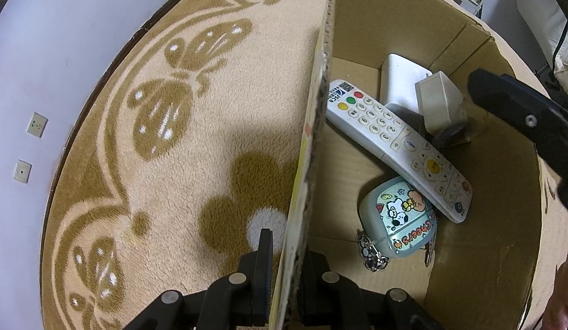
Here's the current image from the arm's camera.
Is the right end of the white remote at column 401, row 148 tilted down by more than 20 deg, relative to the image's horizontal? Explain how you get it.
Ends: right column 469, row 213; left column 324, row 92
Result: yes
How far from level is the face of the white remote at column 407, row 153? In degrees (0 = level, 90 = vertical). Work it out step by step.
Normal (right, down, forward): x=0.03, y=-0.50, z=-0.87
Up: x=-0.08, y=-0.28, z=-0.96
Result: 15 deg
